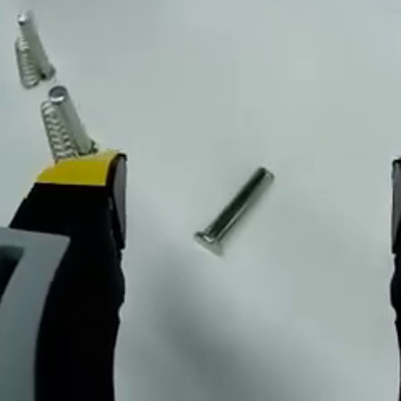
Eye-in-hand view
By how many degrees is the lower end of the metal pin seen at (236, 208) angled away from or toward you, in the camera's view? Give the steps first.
Ends: lower (204, 245); upper (268, 171)
Axis, upper to lower (right, down, forward): [-0.63, 0.68, -0.37]
Result: toward by 25°
